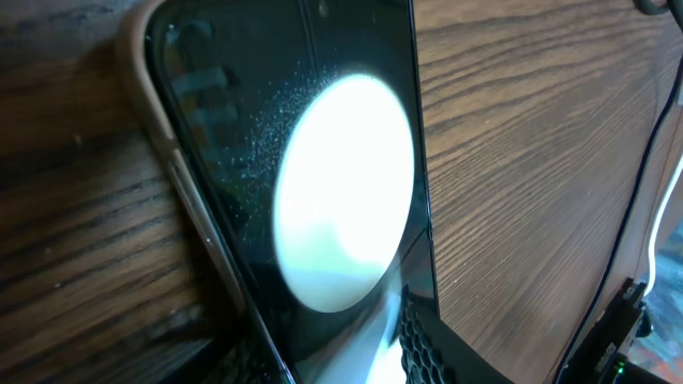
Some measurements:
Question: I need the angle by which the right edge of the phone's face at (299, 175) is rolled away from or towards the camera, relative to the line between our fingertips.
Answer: 38 deg away from the camera

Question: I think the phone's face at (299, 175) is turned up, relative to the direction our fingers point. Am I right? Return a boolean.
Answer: true

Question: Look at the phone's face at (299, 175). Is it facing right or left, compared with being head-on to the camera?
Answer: right

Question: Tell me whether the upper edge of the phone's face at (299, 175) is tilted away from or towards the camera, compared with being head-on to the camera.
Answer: towards the camera

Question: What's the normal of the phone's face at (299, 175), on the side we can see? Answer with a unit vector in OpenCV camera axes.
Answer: (0.61, 0.20, -0.77)

